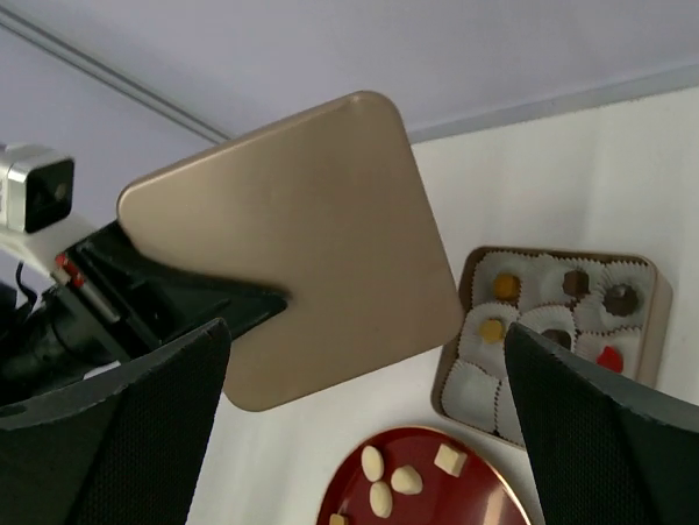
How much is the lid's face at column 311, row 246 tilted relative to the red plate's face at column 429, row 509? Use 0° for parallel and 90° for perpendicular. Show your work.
Normal (right, down, forward): [0.04, 0.34, -0.94]
Other normal: [-0.70, -0.29, -0.65]
Result: 61°
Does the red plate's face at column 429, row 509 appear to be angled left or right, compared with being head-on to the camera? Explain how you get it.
Normal (right, down, forward): [-0.70, -0.29, -0.65]
Result: left
